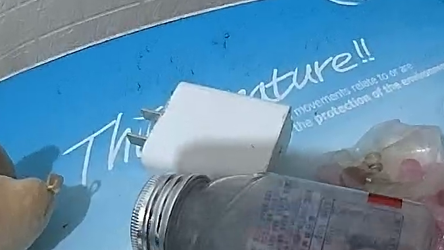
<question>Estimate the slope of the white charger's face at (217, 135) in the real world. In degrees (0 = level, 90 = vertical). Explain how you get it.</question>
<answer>Normal (right, down, forward): x=-0.11, y=-0.56, z=-0.82
Up: x=-0.12, y=-0.61, z=-0.78
Result: 4°</answer>
